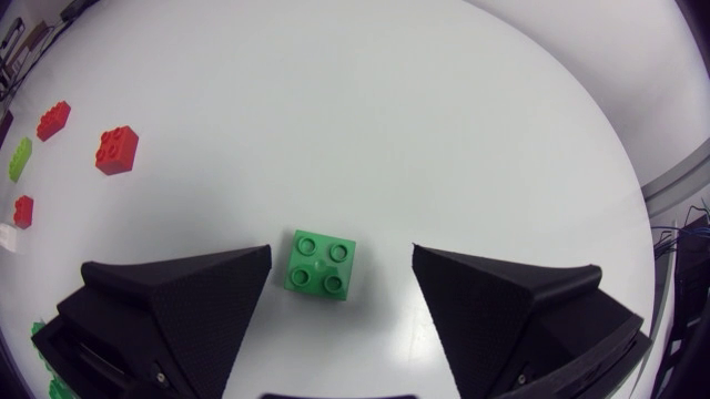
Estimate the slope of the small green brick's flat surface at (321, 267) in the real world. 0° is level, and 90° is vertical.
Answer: 3 degrees.
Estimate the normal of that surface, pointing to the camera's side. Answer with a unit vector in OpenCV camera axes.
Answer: (0.11, -0.29, -0.95)
